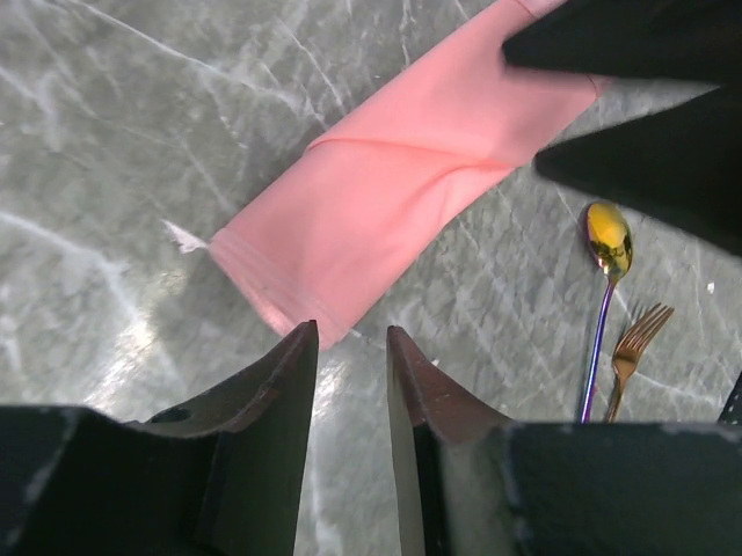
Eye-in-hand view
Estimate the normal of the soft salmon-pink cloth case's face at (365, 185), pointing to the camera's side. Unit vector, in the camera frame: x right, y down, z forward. [0.29, -0.10, -0.95]
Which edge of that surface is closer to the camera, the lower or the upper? Lower
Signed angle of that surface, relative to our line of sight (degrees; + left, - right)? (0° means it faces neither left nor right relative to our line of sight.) -17
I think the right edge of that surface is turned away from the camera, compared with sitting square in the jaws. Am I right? Yep
